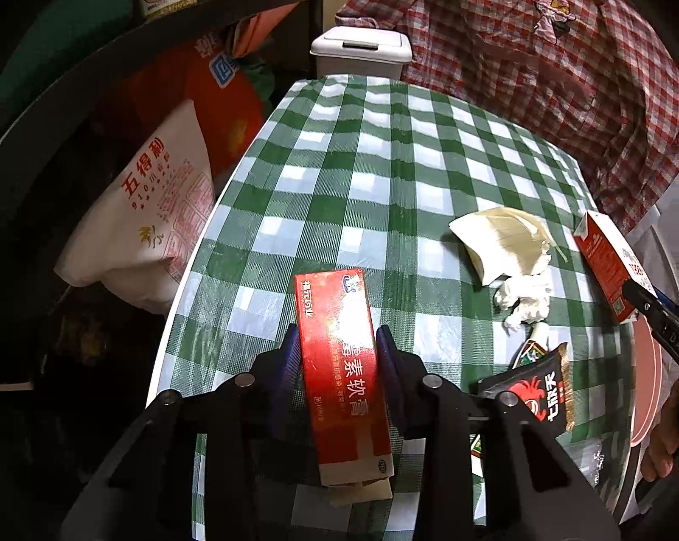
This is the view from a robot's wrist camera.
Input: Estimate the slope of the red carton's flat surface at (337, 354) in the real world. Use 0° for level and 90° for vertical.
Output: 5°
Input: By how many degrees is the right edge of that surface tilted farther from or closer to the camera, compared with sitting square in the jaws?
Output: 1° closer
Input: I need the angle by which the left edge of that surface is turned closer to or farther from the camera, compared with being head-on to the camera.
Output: 0°
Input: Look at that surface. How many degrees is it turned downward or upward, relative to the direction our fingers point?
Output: 38° up
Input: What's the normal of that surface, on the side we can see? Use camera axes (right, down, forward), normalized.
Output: (0.00, -0.37, -0.93)
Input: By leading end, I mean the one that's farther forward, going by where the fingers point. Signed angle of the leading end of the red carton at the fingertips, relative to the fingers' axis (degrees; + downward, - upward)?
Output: -53
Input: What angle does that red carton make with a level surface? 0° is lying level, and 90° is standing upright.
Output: 4°
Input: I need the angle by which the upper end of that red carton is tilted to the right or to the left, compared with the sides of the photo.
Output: 8° left
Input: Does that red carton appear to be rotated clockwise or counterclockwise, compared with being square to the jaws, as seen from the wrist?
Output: CCW
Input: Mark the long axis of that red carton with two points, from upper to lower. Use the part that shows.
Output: (327, 271) and (356, 484)
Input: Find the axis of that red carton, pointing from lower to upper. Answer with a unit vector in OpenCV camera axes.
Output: (-0.13, -0.93, 0.35)
